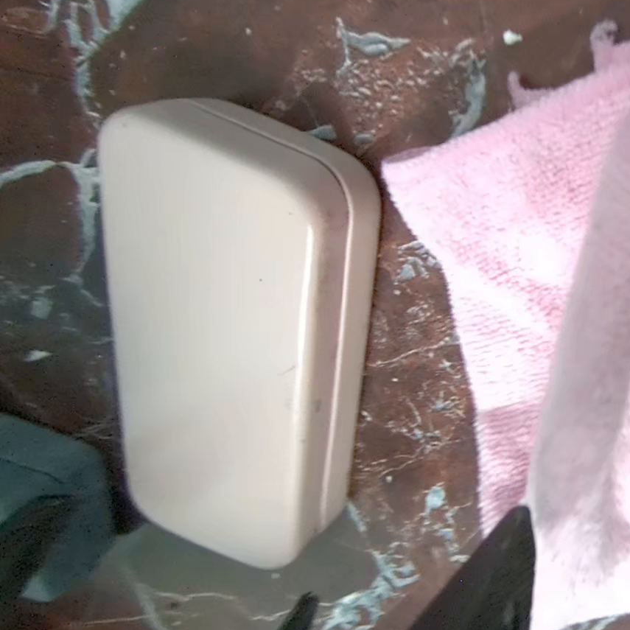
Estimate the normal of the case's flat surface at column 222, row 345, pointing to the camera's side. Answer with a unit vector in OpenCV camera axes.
(-0.65, 0.44, -0.62)
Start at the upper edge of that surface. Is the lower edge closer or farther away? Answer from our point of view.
farther away
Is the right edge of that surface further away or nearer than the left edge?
nearer
